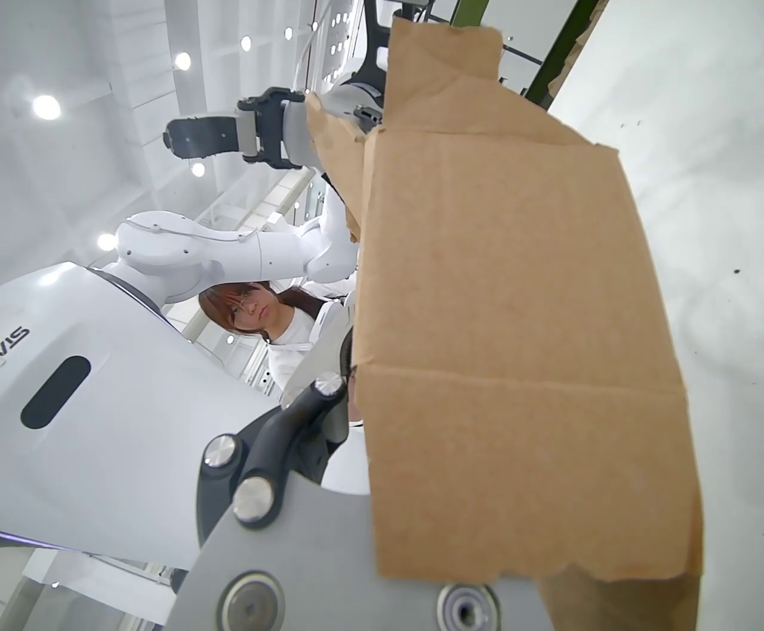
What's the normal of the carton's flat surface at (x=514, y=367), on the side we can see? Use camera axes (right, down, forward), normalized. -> (0.02, -0.37, -0.93)
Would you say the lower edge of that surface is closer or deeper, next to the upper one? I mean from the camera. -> closer
